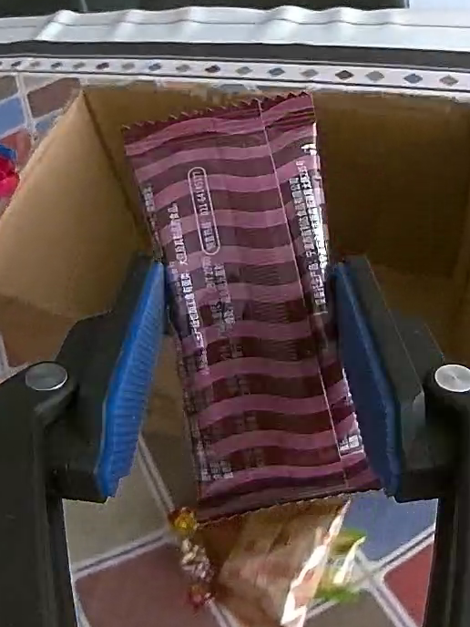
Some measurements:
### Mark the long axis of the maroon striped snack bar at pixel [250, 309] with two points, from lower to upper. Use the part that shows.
[280, 511] and [221, 103]

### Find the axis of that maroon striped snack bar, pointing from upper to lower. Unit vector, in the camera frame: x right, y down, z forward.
[0.14, 0.99, -0.03]

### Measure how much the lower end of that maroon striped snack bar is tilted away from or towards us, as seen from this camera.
2 degrees towards.

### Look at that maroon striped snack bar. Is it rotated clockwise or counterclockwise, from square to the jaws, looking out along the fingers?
CCW.

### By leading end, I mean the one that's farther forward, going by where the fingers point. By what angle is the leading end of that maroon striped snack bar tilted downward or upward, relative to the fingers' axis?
54 degrees up.

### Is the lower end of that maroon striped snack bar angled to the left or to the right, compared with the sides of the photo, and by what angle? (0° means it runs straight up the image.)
8 degrees right.

